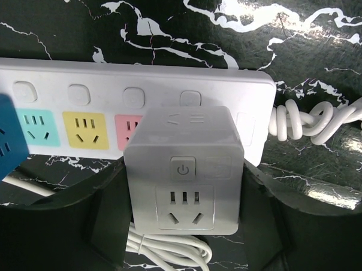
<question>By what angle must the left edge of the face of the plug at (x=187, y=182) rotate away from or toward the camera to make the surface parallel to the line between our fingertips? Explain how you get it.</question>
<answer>Normal (right, down, forward): x=-0.04, y=0.35, z=-0.94
Line between the fingertips: x=1.00, y=0.01, z=-0.03
Result: Turn it 1 deg toward the camera.</answer>
